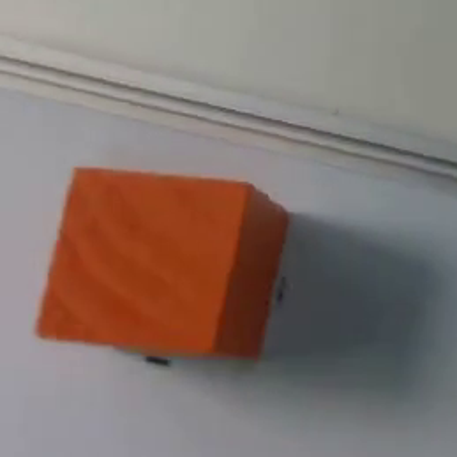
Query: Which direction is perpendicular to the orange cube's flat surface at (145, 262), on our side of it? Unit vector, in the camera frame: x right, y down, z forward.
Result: (-0.27, -0.11, -0.96)
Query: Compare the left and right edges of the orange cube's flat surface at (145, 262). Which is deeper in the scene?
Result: left
